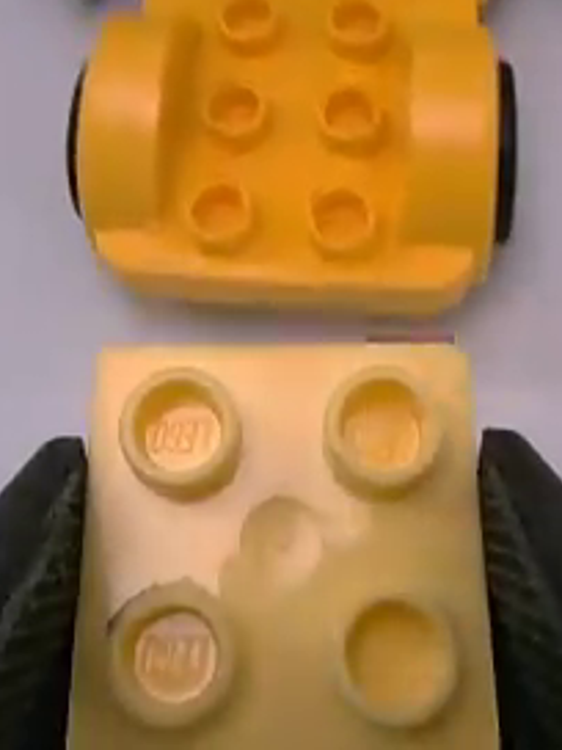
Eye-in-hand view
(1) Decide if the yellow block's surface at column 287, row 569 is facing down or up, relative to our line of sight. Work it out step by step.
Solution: Normal (right, down, forward): (-0.04, -0.31, -0.95)
Result: up
